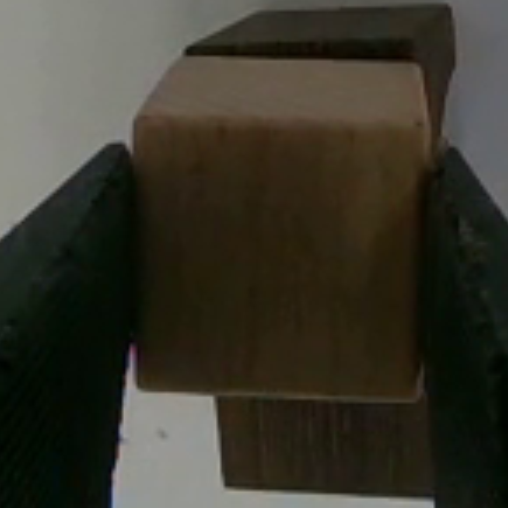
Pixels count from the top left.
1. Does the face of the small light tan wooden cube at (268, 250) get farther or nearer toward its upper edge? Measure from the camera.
Nearer.
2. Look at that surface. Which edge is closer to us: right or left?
The right edge.
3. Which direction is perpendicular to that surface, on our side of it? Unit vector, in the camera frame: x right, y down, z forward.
x=-0.18, y=0.30, z=-0.94
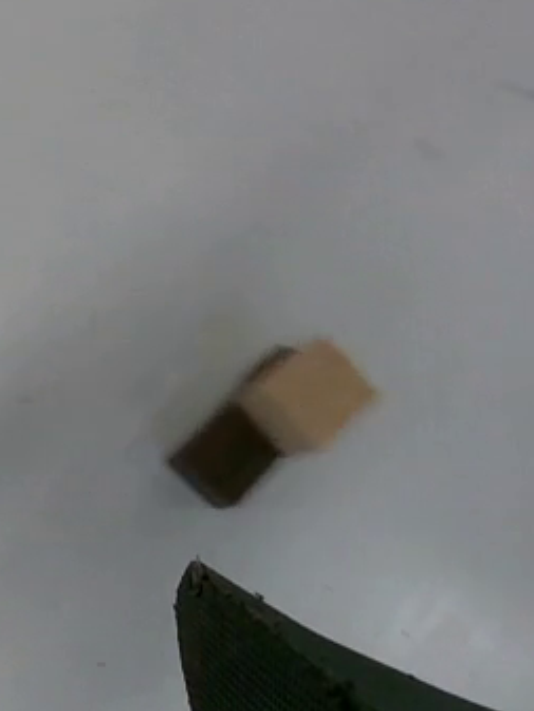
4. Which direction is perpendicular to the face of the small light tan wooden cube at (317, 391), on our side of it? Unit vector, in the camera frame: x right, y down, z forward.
x=0.33, y=-0.27, z=-0.91
